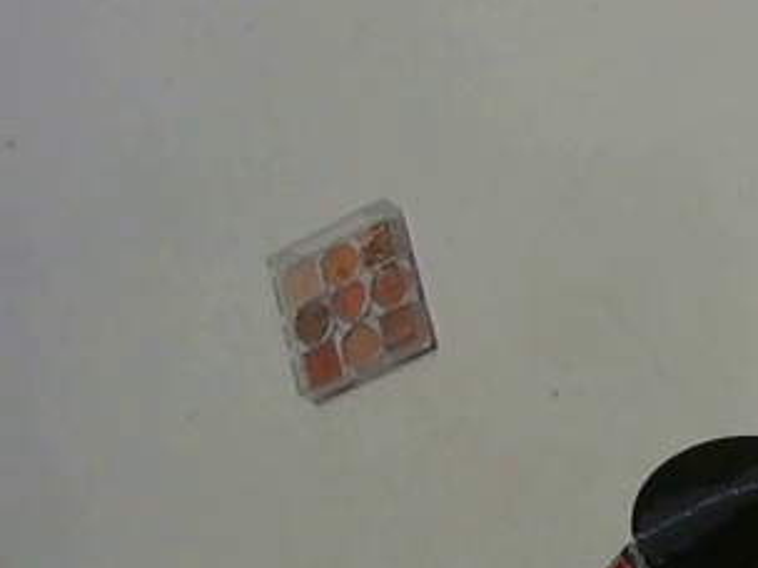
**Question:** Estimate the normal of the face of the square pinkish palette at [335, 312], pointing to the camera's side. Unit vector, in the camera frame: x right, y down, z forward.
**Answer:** [-0.62, -0.30, -0.73]

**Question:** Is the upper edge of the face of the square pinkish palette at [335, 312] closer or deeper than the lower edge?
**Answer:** deeper

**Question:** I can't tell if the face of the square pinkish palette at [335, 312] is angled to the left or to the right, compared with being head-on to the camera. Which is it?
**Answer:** to the left

